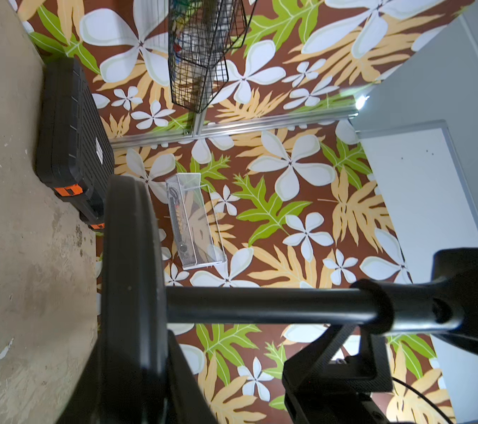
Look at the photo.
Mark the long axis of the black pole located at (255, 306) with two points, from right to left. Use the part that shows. (378, 309) and (166, 303)
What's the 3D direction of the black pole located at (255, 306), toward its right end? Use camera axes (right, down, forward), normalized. [0.88, 0.06, 0.47]
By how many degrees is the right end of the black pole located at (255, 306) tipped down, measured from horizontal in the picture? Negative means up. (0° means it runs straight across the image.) 1
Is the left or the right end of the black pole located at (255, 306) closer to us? left
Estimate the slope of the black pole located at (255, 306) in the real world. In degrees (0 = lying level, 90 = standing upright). 76 deg
